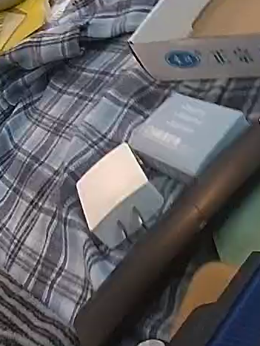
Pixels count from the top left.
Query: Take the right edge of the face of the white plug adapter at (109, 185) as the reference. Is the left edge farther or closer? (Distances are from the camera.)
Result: farther
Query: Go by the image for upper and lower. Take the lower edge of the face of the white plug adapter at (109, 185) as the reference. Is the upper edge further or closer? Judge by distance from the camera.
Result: further
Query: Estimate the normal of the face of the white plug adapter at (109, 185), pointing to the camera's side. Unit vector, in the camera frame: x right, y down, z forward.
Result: [-0.55, -0.60, -0.58]
